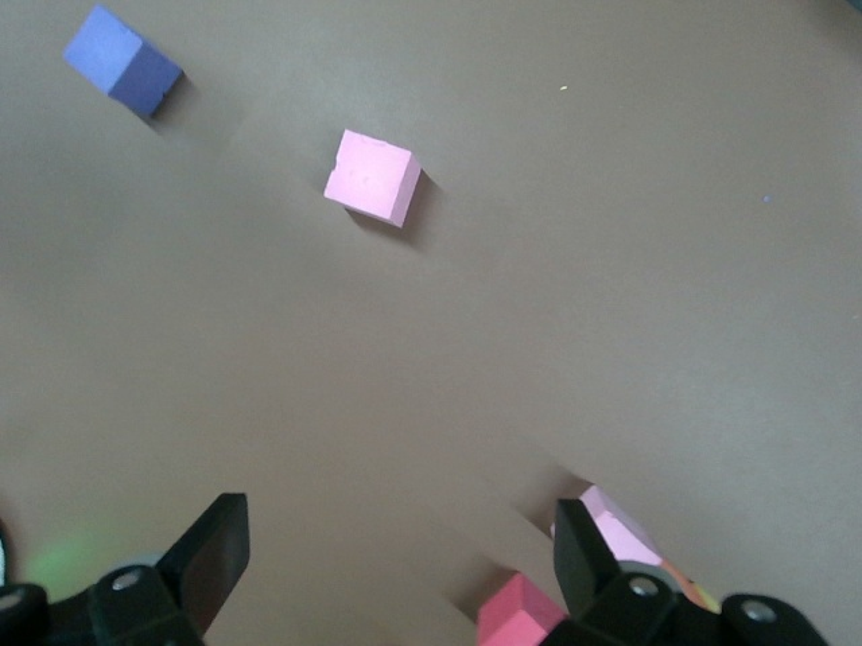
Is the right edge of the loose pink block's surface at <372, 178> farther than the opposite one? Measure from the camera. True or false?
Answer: false
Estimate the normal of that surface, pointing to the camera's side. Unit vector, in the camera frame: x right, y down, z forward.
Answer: (-0.14, 0.05, -0.99)
